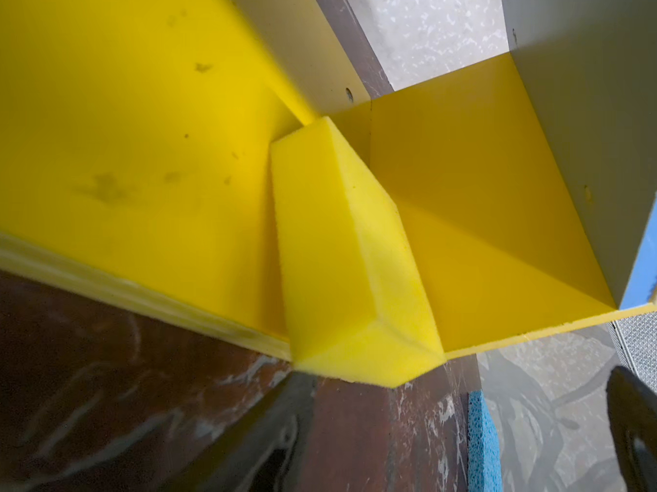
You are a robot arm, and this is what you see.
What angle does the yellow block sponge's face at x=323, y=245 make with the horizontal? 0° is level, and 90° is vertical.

87°

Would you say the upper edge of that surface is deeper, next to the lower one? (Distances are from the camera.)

Yes

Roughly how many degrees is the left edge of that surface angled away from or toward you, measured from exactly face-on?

35° away

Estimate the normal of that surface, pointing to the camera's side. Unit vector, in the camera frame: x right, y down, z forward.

[-0.52, -0.37, -0.77]

